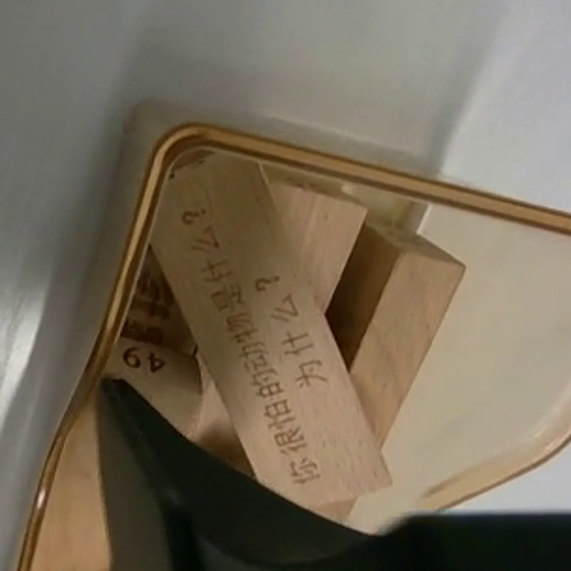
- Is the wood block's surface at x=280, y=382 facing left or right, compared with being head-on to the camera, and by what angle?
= 16 degrees right
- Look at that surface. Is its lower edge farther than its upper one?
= Yes
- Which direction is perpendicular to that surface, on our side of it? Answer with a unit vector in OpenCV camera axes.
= (0.27, 0.21, -0.94)
